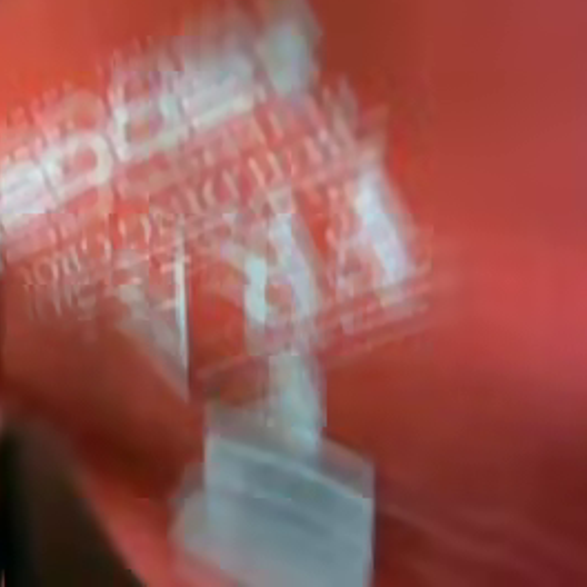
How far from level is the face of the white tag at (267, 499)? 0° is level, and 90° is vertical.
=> 9°
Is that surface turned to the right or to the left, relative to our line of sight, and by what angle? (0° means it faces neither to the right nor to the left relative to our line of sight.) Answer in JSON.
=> {"direction": "none", "degrees": 0}
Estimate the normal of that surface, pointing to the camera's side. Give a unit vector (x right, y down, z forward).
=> (0.04, -0.02, -1.00)
